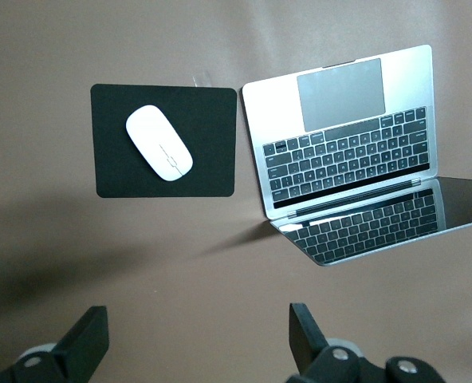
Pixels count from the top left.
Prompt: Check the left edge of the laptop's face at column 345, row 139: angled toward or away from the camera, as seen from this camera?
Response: toward the camera

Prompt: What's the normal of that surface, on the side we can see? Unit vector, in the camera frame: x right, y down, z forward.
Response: (0.18, 0.20, -0.96)

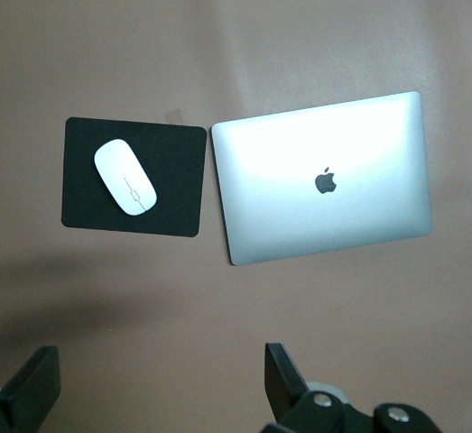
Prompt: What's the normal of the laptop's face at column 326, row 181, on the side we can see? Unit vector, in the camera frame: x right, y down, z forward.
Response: (0.14, 0.10, -0.99)

